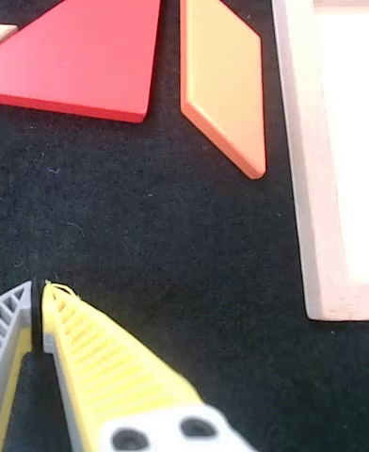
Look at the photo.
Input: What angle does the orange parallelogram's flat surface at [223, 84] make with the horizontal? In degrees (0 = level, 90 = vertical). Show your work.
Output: Normal (right, down, forward): x=0.31, y=-0.14, z=-0.94
Up: x=0.26, y=-0.10, z=-0.96
Result: 4°
